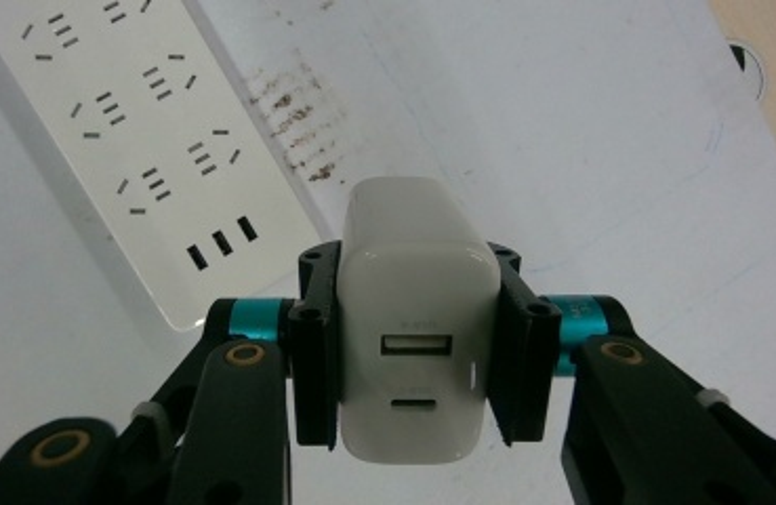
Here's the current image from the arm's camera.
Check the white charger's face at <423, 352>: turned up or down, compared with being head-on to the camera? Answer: Down
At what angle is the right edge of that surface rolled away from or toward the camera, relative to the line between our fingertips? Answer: 2° away
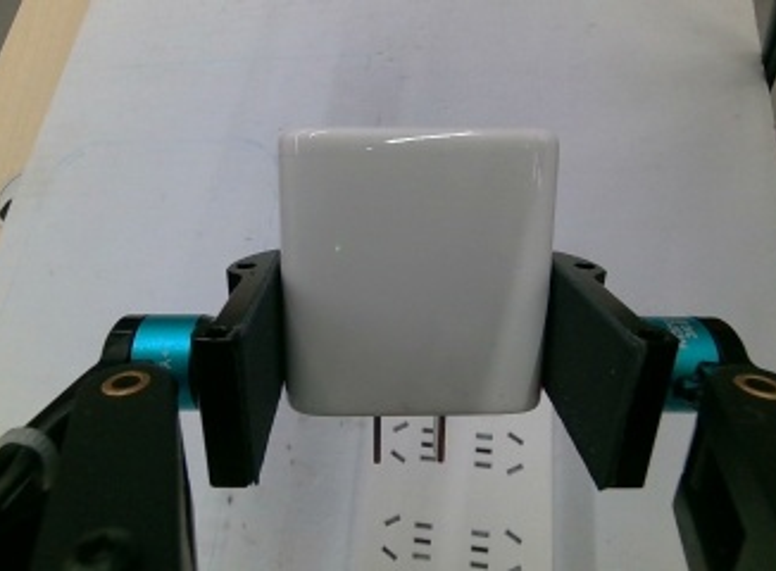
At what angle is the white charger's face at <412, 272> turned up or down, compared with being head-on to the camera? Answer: 9° down
